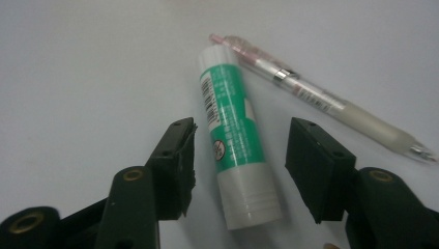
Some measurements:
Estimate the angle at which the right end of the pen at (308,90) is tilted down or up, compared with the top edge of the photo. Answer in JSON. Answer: {"direction": "down", "degrees": 30}
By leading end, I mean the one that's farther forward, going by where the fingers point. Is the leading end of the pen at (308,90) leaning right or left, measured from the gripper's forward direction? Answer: left
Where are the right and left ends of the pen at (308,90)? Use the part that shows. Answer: (434,164) and (211,33)
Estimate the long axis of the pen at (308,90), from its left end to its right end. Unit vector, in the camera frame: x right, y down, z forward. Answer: x=0.77, y=0.56, z=-0.29
